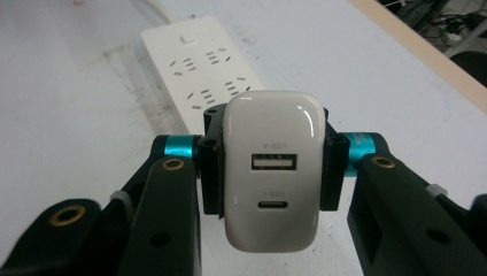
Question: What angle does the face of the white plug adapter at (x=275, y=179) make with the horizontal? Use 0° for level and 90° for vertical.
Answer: 38 deg

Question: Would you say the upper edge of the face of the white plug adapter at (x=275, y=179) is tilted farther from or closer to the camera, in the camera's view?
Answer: closer to the camera

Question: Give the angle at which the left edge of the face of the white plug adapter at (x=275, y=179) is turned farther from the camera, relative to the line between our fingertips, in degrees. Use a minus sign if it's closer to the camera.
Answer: 1

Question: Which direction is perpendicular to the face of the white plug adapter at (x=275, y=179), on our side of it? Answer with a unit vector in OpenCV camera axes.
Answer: x=-0.02, y=0.15, z=-0.99

